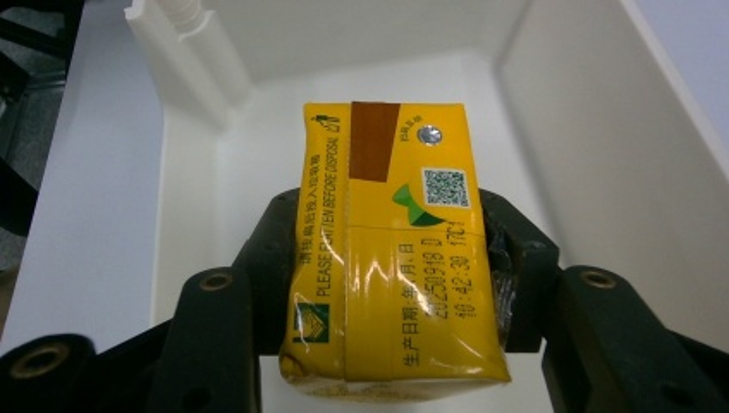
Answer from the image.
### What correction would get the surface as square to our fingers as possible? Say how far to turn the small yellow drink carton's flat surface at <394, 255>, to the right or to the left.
turn it 1° right

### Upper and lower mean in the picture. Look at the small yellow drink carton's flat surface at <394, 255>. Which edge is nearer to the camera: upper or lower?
lower

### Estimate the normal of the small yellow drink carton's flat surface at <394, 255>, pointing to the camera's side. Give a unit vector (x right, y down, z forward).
(0.00, -0.43, -0.90)

